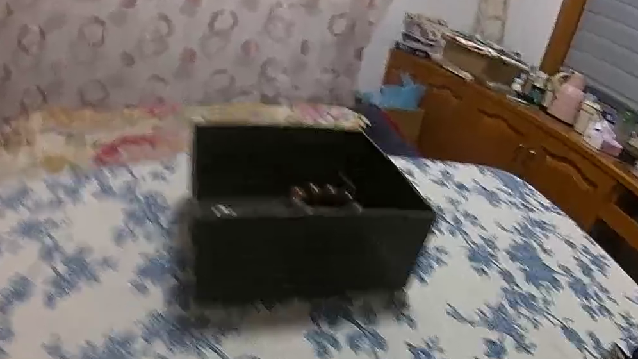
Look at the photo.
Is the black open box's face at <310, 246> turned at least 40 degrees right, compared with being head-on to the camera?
no
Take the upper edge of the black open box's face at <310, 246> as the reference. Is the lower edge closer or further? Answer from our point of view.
further
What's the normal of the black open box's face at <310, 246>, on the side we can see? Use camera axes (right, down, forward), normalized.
(0.26, 0.47, -0.84)
